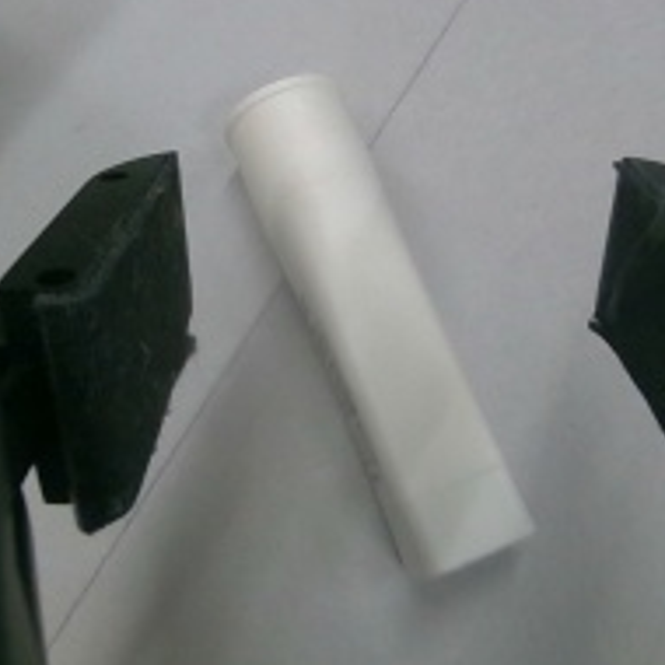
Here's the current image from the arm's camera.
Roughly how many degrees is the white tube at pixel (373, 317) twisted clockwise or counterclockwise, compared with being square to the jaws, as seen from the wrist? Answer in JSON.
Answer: {"direction": "CCW", "degrees": 28}
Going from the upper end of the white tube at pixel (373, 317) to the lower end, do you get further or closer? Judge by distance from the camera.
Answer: closer
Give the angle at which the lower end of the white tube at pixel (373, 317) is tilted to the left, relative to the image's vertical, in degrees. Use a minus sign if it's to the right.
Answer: -25
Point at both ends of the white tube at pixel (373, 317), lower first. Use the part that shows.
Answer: (482, 556) and (268, 86)
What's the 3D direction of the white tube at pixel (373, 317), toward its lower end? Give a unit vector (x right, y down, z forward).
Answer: [0.39, 0.89, -0.21]
